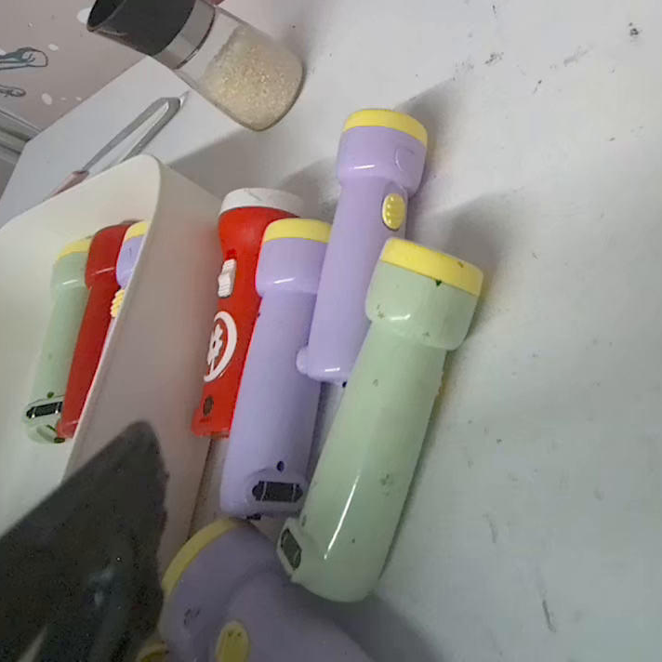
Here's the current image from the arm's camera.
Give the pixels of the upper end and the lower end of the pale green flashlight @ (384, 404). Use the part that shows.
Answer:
(436, 250) and (320, 595)
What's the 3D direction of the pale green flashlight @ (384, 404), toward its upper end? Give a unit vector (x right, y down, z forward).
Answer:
(0.35, -0.93, -0.09)
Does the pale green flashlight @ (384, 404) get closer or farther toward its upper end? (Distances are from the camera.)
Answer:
Closer.
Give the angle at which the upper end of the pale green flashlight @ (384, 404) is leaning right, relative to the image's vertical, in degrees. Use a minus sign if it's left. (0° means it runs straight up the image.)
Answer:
19
